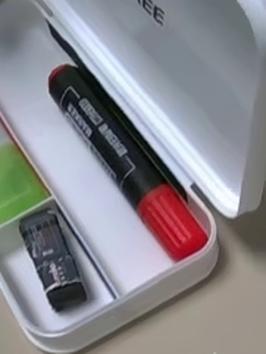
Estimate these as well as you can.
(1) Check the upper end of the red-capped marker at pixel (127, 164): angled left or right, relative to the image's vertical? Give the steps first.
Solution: Ends: upper (58, 66); lower (192, 256)
Result: Left.
